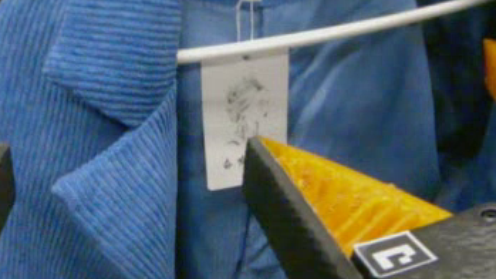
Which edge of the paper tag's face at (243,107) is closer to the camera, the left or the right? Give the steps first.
Normal (right, down, forward): x=0.37, y=0.34, z=-0.86
Result: left

